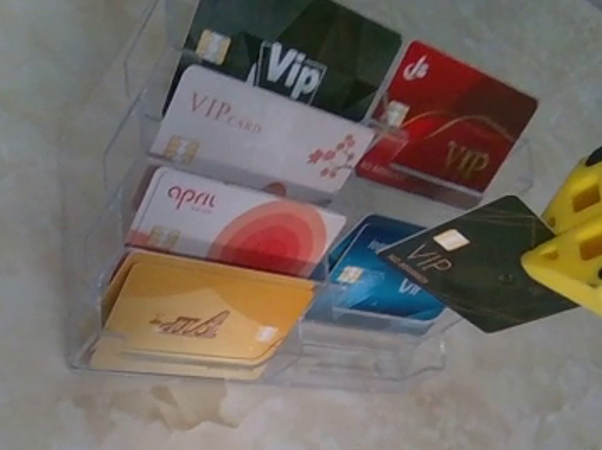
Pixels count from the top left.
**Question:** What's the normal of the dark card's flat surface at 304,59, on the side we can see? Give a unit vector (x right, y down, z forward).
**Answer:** x=0.49, y=0.46, z=-0.74

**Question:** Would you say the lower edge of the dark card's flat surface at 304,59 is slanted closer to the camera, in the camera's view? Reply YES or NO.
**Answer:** NO

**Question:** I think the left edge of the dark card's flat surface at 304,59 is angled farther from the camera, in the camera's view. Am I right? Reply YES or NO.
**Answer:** NO

